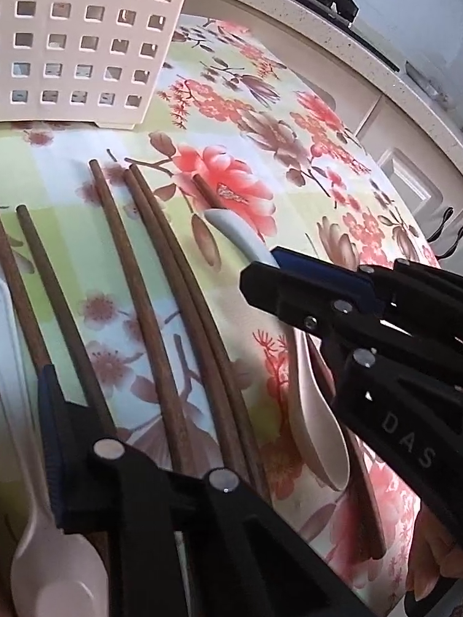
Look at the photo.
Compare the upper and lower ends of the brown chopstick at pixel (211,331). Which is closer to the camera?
The lower end
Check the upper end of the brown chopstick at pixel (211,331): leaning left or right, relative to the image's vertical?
Left
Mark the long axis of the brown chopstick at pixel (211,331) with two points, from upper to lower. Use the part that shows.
(132,165) and (264,504)
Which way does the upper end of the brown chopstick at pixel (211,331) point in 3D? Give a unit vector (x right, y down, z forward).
x=-0.41, y=-0.88, z=0.23
